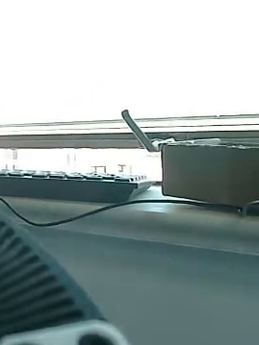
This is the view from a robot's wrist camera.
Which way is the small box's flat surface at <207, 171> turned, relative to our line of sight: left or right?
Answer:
Left.
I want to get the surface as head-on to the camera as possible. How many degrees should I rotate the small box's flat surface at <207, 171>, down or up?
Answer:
Turn it 1 degree down.
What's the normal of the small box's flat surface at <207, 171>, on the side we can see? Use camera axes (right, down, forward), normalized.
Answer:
x=-0.45, y=-0.02, z=-0.90
